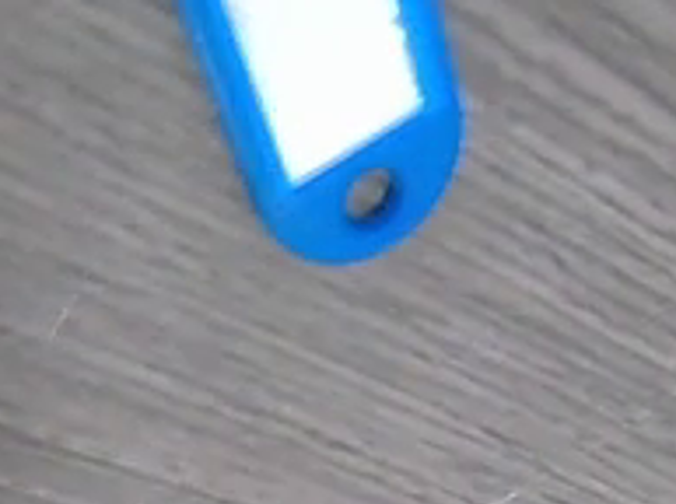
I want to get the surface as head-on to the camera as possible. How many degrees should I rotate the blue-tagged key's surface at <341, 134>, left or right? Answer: Turn it 24° left
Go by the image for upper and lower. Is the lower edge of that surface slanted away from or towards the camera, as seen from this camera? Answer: Away
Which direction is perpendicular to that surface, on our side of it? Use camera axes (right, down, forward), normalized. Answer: x=0.38, y=0.42, z=-0.82
